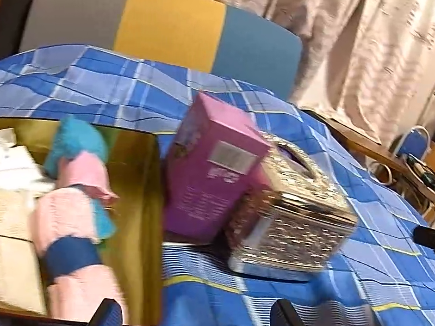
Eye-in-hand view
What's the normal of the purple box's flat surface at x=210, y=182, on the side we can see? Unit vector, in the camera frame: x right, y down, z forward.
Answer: x=0.15, y=0.45, z=-0.88
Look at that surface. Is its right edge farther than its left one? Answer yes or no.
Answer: Yes
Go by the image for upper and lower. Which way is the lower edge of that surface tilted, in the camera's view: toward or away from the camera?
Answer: Away from the camera
